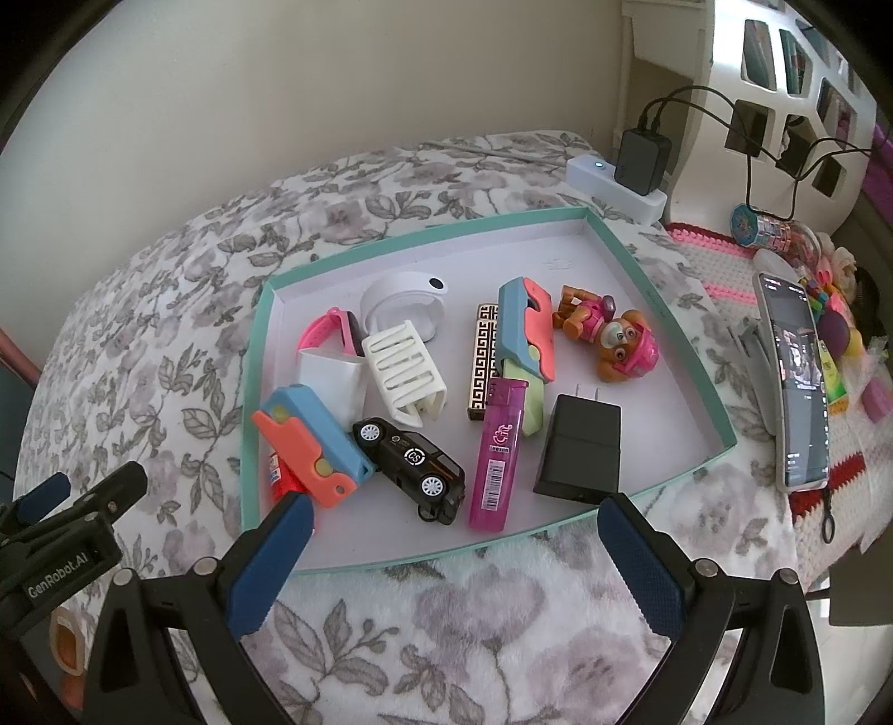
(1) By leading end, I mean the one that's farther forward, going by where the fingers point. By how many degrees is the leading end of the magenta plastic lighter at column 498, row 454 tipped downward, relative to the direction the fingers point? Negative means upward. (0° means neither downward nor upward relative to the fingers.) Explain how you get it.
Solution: Ends: upper column 510, row 378; lower column 484, row 530
Axis, lower to upper (right, down, forward): (0.16, -0.98, 0.13)
Fingers: (0.02, -0.17, 0.99)
Result: -72
